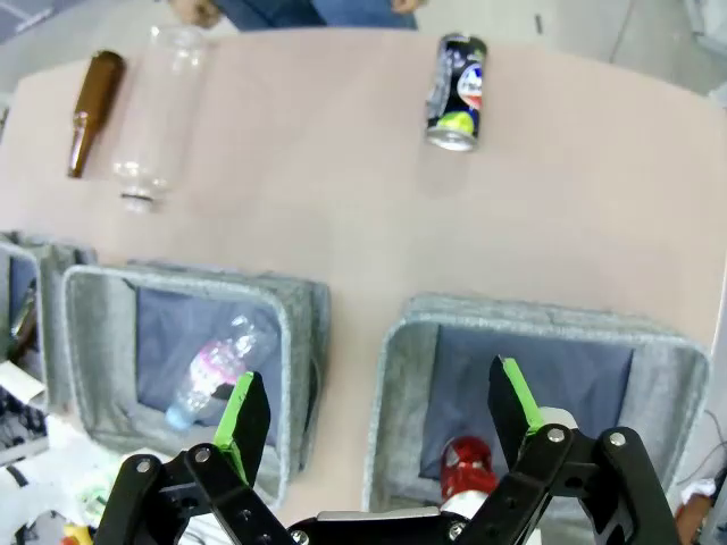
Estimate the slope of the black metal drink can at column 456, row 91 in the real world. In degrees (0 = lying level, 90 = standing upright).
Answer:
2°
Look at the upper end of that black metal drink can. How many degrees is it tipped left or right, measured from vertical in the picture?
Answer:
6° right
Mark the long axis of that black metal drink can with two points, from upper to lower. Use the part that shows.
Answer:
column 462, row 33 and column 450, row 149
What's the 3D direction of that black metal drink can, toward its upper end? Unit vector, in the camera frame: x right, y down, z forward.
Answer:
[0.14, -0.99, -0.05]
